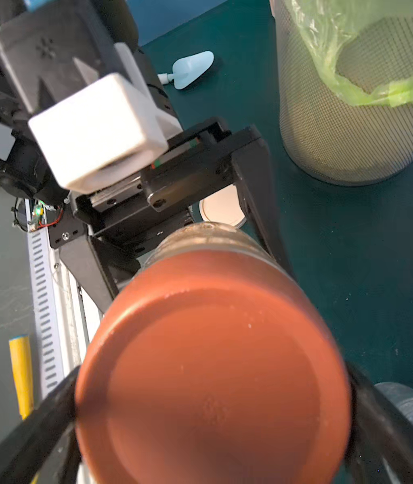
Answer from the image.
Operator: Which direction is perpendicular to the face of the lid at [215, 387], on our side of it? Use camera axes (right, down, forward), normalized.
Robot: x=0.01, y=0.20, z=-0.98
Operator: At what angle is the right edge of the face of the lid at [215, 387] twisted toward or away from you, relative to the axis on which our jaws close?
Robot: Away from me by 1 degree.
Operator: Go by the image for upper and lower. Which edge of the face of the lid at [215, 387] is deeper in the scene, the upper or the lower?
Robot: The lower edge.
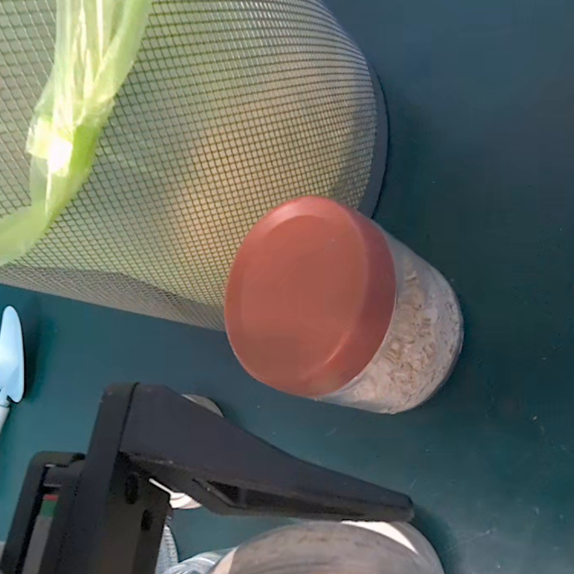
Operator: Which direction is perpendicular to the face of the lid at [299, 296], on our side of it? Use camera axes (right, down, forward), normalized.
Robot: x=-0.58, y=-0.24, z=-0.78
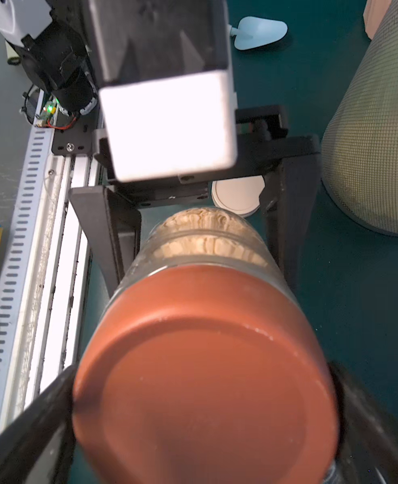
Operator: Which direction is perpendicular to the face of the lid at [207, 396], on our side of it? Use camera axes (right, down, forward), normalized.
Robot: x=-0.04, y=0.29, z=-0.96
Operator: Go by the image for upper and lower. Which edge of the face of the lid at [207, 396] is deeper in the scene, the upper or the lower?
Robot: The lower edge.
